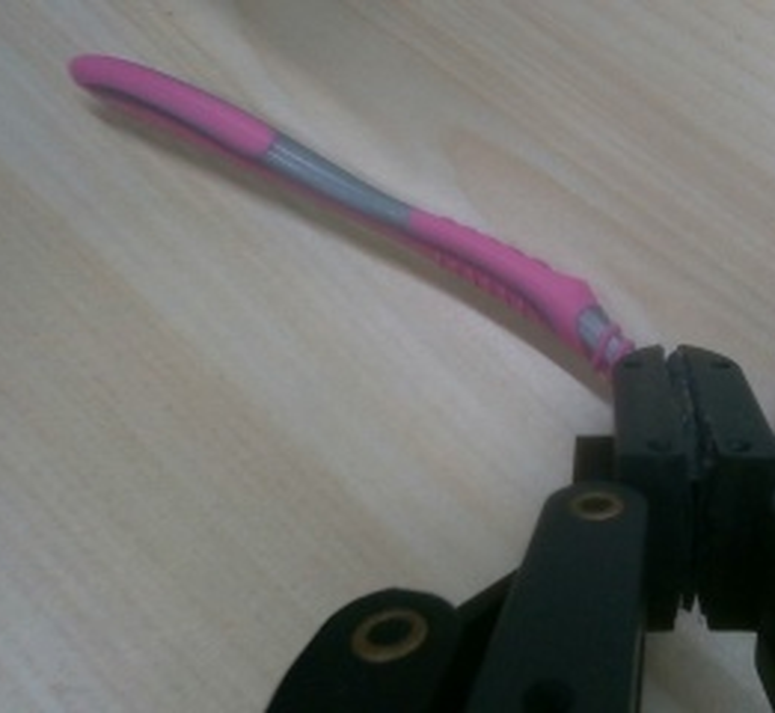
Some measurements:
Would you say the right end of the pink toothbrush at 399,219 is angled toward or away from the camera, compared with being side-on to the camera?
Toward the camera

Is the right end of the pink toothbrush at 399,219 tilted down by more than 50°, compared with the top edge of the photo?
No

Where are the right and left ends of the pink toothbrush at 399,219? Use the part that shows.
633,344 and 79,47

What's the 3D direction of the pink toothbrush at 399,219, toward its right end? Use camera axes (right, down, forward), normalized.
[0.79, 0.47, -0.38]

